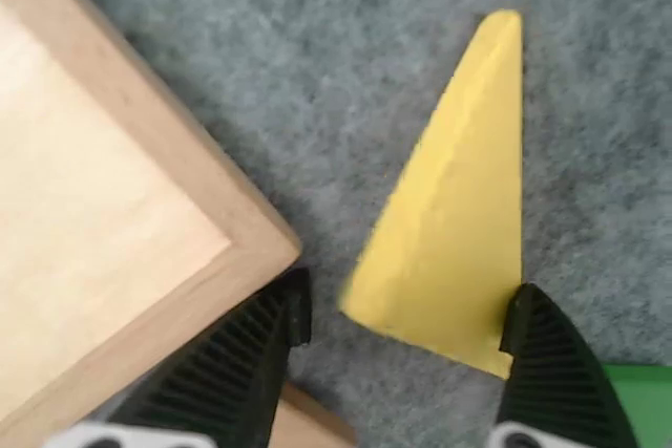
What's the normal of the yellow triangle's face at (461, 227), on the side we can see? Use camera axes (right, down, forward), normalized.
x=0.32, y=0.38, z=-0.87
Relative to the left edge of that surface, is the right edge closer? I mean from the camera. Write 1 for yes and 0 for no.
0
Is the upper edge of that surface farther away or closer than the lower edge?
Closer
